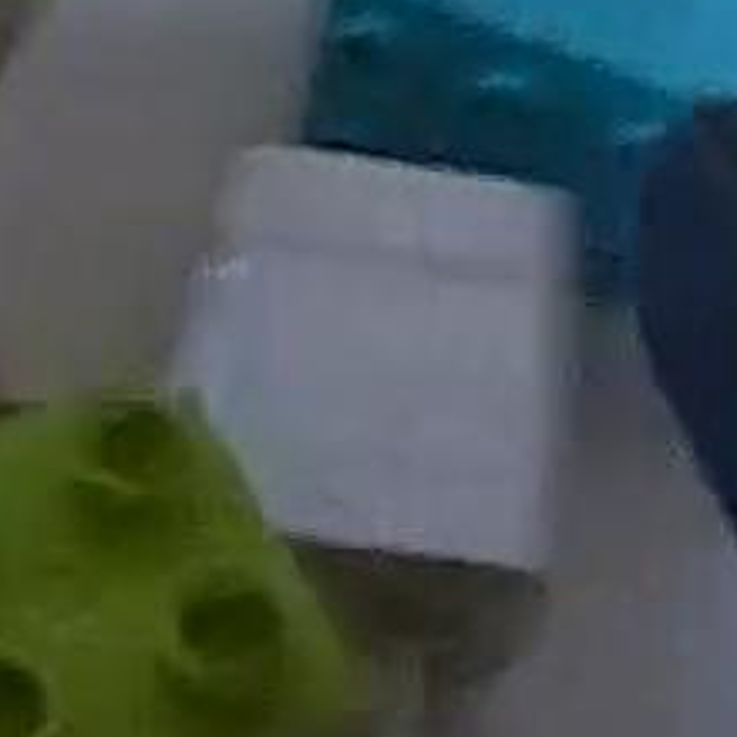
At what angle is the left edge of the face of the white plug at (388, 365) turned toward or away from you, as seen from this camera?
Toward by 12 degrees

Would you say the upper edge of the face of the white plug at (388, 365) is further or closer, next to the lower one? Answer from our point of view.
Further

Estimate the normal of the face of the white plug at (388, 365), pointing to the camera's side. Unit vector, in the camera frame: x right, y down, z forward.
(0.16, -0.61, -0.77)

